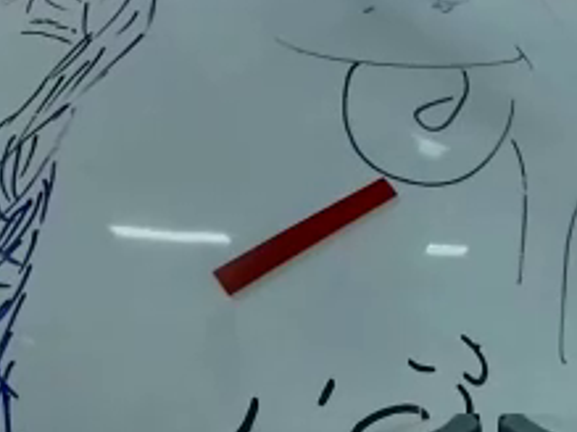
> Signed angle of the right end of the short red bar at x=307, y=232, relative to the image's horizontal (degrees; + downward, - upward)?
-30
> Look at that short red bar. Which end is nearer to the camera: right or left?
left
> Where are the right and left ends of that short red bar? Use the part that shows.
x=391, y=184 and x=220, y=285
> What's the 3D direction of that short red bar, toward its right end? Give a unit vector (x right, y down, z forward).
x=0.83, y=-0.46, z=0.33
